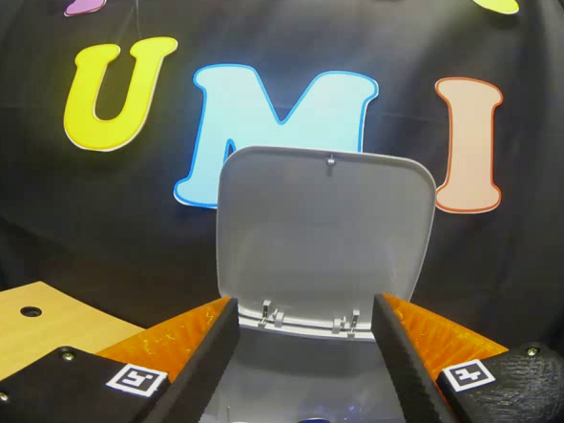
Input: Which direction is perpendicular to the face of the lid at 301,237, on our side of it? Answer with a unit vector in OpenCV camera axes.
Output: (-0.16, 0.28, -0.95)
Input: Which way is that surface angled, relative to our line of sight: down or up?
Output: down
